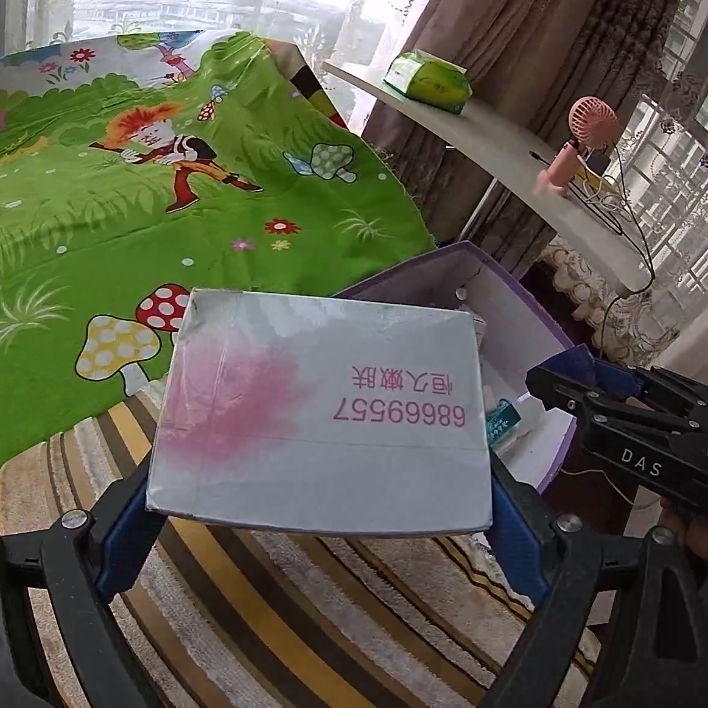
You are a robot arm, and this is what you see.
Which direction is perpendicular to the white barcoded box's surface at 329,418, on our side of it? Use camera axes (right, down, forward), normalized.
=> x=0.13, y=-0.44, z=-0.89
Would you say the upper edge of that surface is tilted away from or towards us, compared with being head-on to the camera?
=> away from us
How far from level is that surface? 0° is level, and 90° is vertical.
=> 15°
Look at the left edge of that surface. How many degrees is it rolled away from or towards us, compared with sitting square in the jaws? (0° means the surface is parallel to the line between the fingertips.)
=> towards us by 2°
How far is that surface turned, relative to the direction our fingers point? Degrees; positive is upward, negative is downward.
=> 44
